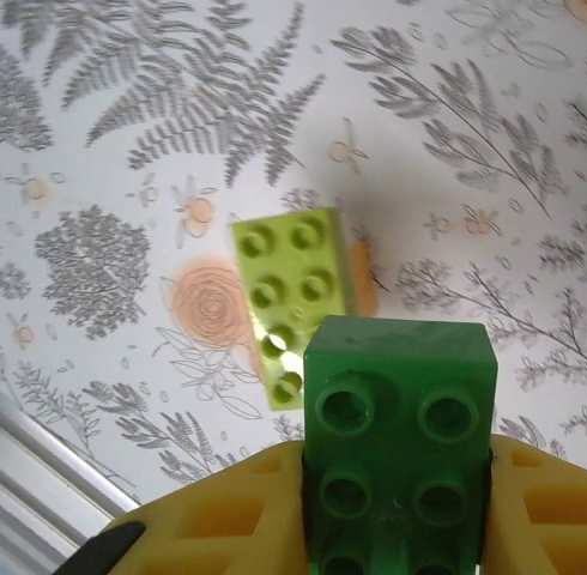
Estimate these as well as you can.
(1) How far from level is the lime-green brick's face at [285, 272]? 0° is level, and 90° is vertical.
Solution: 3°
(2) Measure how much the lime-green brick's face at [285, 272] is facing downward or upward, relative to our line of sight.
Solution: downward by 7°
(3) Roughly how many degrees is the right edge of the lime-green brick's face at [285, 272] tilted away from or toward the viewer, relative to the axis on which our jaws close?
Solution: toward the viewer by 5°
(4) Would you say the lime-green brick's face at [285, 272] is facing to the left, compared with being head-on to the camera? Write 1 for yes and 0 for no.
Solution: 1
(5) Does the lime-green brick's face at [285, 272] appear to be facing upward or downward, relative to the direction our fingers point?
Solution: upward
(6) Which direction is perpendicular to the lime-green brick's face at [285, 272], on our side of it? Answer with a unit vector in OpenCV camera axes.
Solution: (-0.28, 0.15, -0.95)
